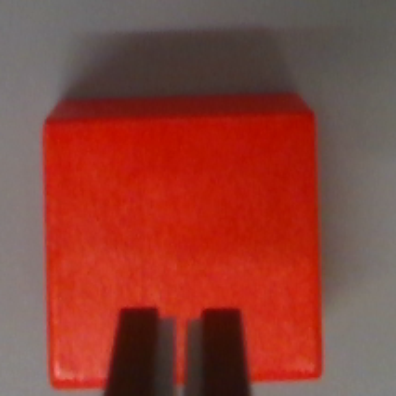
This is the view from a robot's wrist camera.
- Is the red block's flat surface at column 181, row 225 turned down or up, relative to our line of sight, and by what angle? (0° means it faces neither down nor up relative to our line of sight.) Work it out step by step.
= Normal (right, down, forward): x=0.03, y=0.21, z=-0.98
Result: Down by 13°
